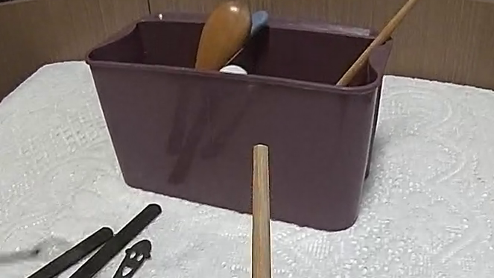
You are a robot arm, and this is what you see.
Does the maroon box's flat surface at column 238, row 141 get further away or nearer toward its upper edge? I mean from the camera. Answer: Nearer.
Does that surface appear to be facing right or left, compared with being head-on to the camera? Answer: Left.
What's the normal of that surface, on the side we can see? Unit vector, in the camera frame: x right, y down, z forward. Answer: [-0.36, 0.56, -0.75]
